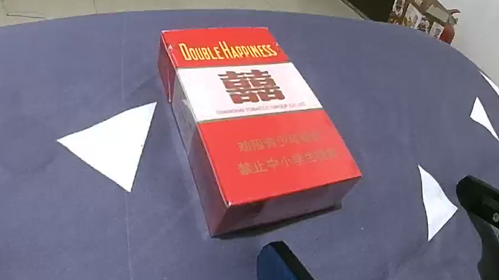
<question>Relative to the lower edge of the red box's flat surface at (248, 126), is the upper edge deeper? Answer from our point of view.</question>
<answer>Yes.</answer>
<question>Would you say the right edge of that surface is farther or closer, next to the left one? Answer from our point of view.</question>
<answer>Farther.</answer>
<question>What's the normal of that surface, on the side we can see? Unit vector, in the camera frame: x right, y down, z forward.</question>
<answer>[0.27, -0.62, -0.73]</answer>
